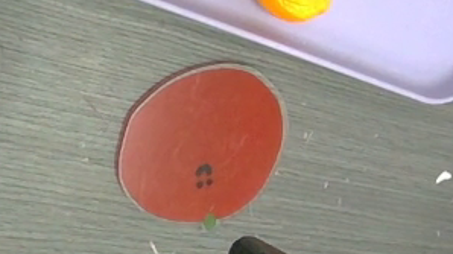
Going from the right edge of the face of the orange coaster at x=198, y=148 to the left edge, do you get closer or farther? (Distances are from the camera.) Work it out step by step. Normal (right, down, forward): (0.54, 0.31, -0.78)
Result: Closer
